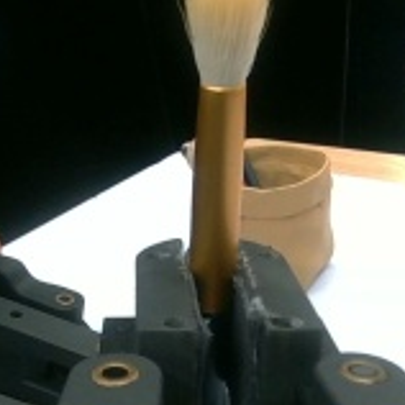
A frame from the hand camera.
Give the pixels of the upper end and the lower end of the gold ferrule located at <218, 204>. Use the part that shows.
<224, 87> and <212, 314>
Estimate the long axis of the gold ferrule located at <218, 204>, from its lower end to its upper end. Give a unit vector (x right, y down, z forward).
x=0.04, y=-0.97, z=-0.23
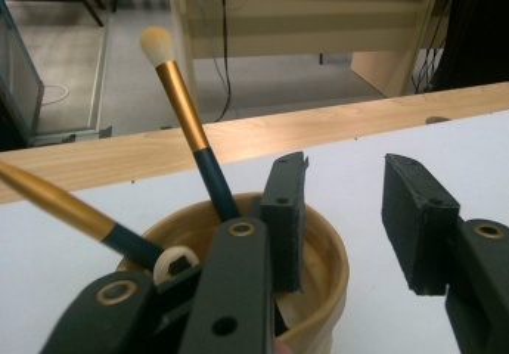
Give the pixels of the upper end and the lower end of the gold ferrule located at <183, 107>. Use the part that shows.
<163, 62> and <201, 149>
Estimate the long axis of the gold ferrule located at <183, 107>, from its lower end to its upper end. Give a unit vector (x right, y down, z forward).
x=-0.39, y=-0.92, z=-0.08
